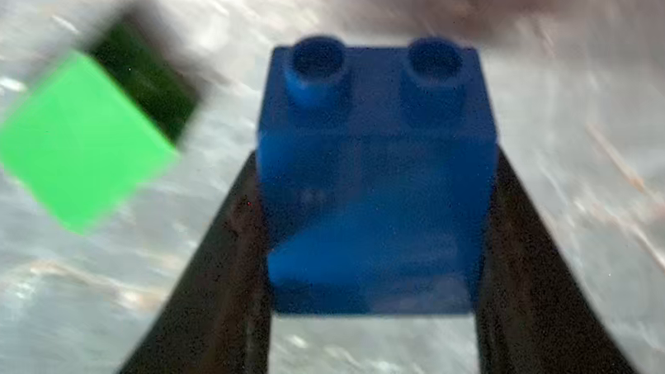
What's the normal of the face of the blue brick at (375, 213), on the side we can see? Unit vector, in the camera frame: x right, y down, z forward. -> (-0.07, 0.74, -0.67)
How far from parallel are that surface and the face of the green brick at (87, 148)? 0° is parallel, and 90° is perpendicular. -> 7 degrees
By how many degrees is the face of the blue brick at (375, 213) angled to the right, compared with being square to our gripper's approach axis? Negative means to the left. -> -2
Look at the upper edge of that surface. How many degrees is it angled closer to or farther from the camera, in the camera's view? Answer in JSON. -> {"direction": "closer", "degrees": 49}
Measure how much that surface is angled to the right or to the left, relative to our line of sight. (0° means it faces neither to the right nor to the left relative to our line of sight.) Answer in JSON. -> {"direction": "left", "degrees": 1}
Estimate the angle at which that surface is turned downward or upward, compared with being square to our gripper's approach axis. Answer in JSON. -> {"direction": "up", "degrees": 8}
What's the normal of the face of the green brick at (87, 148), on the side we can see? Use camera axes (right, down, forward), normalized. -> (-0.14, 0.67, -0.73)
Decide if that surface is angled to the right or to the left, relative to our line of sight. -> left
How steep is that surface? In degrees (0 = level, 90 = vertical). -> 1 degree
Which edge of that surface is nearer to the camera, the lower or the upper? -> the upper edge
